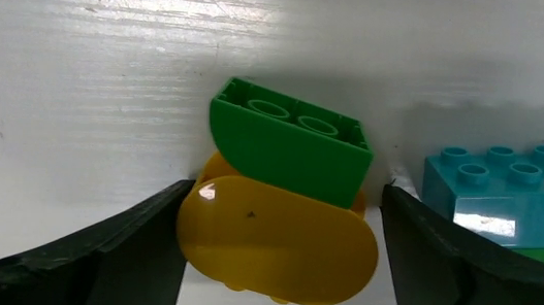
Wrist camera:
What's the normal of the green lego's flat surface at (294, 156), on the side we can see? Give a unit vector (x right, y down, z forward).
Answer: (-0.14, 0.29, -0.95)
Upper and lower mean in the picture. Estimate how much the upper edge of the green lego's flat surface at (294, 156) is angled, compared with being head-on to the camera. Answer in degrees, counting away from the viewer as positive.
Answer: -17
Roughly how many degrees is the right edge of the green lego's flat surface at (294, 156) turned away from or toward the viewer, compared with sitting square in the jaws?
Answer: 3 degrees toward
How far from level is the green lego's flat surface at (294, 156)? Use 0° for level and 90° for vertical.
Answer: 5 degrees
